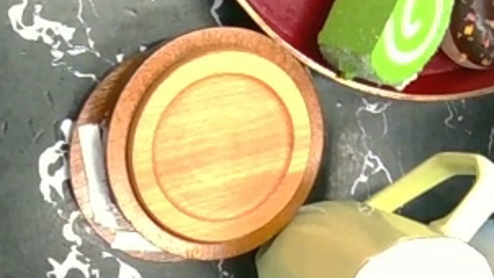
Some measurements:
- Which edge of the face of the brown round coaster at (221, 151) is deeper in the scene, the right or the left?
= the right edge
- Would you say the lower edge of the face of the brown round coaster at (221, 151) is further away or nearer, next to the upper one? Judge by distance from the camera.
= further away
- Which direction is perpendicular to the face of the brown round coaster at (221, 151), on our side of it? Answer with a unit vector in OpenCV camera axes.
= [0.37, 0.16, -0.91]
